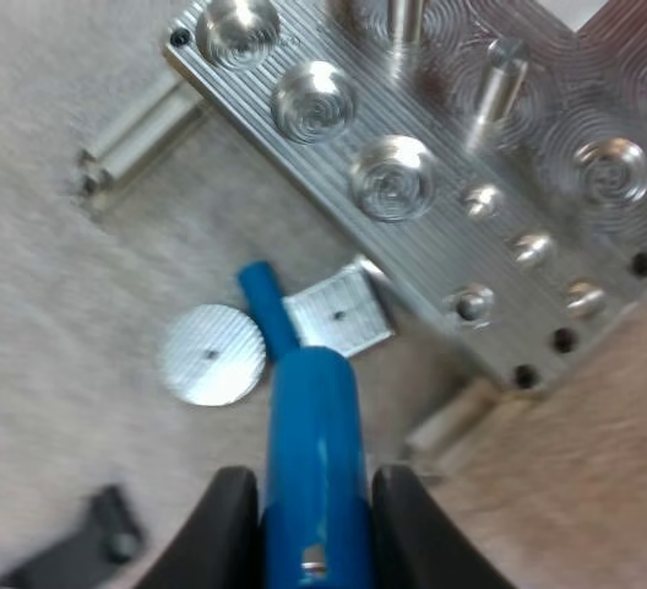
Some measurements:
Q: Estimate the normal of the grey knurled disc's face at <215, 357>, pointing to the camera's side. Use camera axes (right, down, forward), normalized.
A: [-0.06, -0.19, -0.98]
